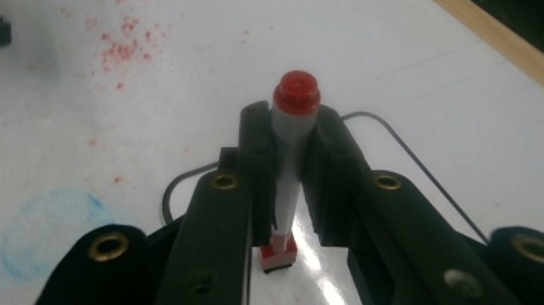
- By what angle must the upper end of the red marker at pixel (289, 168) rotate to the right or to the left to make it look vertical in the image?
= Turn it 5 degrees left.
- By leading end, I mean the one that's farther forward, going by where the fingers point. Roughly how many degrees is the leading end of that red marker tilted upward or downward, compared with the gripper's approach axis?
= 70 degrees down.
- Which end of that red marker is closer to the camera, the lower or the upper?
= Upper.
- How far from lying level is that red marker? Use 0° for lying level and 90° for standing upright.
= 71 degrees.
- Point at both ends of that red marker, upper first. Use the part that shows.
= (298, 70) and (279, 272)
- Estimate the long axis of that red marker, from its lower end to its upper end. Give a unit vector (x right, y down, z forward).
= x=0.03, y=-0.74, z=-0.67
